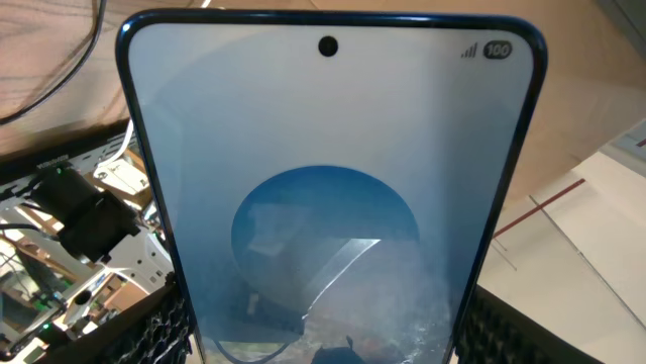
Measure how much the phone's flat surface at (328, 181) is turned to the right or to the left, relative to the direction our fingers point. 2 deg left
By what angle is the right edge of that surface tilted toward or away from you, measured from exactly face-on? 1 deg toward
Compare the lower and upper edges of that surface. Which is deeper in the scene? lower
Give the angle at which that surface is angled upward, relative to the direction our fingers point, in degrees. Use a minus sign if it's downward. -3
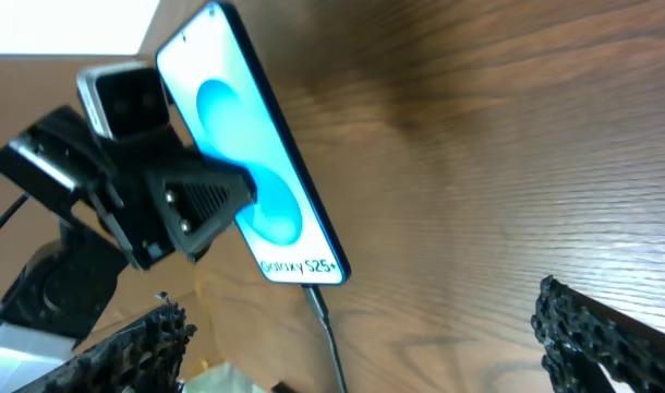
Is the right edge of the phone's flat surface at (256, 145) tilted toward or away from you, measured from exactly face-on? toward
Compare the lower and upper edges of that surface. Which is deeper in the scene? lower
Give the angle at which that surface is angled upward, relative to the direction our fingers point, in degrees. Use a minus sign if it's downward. -7
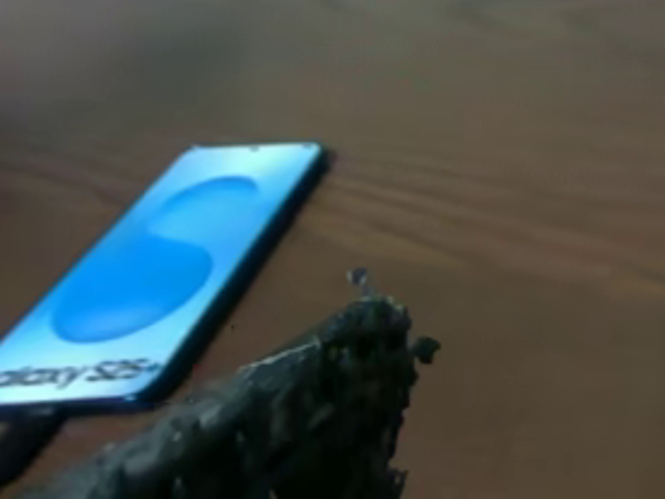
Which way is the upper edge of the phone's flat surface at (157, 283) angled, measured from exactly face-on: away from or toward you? away
